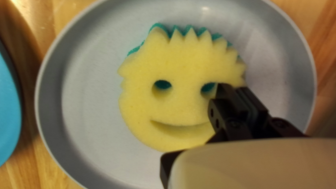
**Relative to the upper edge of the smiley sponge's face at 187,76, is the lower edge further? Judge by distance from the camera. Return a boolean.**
true

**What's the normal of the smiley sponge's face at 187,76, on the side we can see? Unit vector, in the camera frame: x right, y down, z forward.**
(0.06, 0.40, -0.92)

